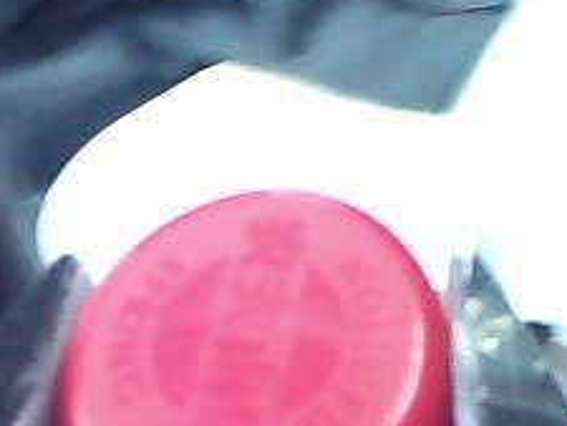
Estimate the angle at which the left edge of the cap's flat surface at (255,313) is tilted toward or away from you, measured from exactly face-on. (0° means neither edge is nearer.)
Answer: 3 degrees away
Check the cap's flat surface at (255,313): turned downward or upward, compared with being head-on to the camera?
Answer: up
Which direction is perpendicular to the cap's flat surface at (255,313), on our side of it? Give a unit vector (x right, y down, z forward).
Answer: x=-0.03, y=-0.50, z=-0.87
